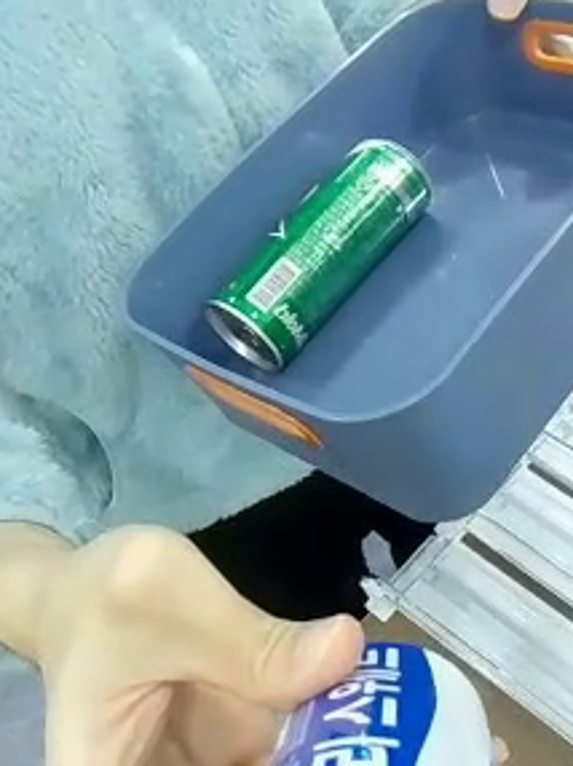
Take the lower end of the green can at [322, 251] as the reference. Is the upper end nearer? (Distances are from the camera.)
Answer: no
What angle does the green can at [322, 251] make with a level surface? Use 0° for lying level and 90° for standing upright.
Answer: 2 degrees
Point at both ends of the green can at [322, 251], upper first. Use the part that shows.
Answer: [413, 155] and [233, 350]
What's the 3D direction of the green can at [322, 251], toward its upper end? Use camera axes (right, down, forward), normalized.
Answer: x=0.62, y=-0.74, z=0.26
